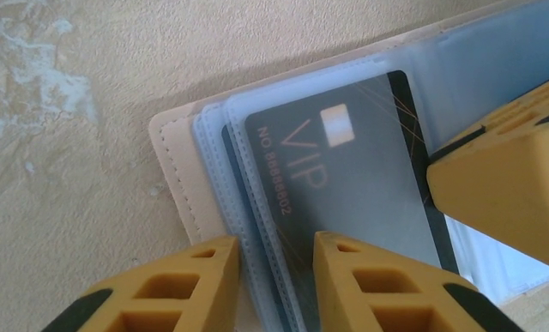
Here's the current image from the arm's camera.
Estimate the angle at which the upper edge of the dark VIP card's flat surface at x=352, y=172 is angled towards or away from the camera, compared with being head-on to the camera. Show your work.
Normal (right, down, forward): (0.26, 0.11, -0.96)
Result: towards the camera by 8°
